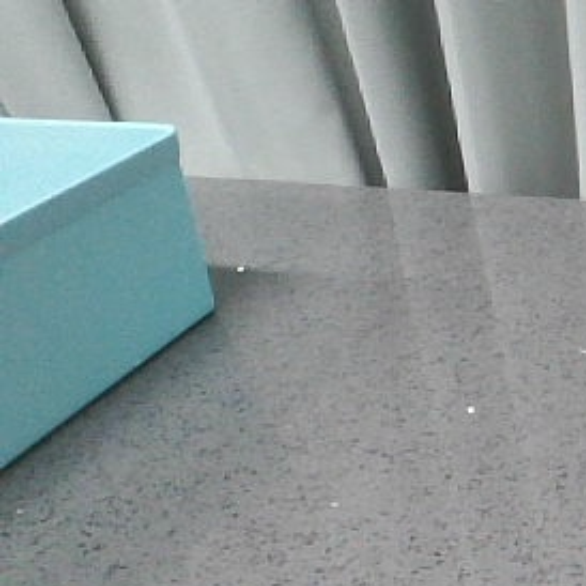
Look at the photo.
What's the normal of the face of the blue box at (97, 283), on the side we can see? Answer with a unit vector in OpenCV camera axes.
[0.83, 0.12, -0.54]
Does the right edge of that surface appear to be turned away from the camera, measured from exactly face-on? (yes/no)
yes
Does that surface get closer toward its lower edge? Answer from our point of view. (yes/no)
no
